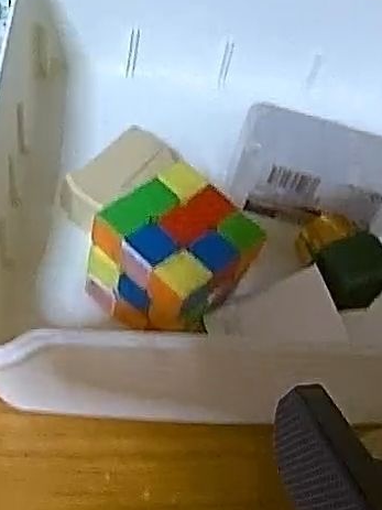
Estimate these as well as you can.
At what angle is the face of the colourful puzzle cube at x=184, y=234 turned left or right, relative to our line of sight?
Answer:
Right by 14°.
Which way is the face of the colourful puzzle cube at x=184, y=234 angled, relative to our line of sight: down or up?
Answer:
Up.
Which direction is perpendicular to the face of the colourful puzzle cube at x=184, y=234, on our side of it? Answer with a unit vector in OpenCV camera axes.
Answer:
[0.20, -0.58, -0.79]
